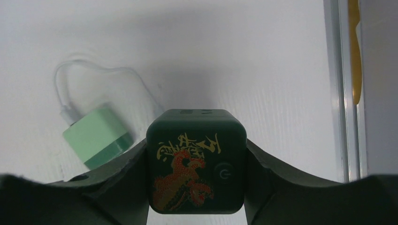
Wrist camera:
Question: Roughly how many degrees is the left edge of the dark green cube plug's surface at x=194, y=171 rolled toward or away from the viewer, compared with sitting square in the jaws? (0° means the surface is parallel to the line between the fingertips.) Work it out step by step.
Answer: Normal (right, down, forward): [0.01, 0.16, -0.99]
Line between the fingertips: [1.00, 0.00, -0.01]
Result: 1 deg toward the viewer

